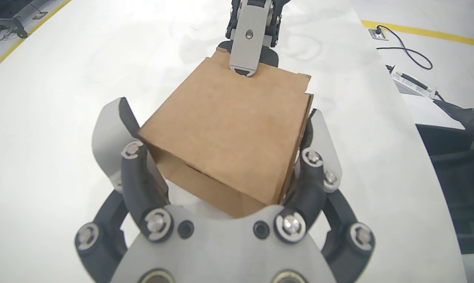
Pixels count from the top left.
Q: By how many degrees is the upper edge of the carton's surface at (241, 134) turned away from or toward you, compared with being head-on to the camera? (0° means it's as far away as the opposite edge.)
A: 24 deg away
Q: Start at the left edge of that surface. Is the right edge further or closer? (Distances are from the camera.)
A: Further
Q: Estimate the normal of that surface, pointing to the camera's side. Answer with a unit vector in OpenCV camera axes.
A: x=0.12, y=-0.37, z=-0.92
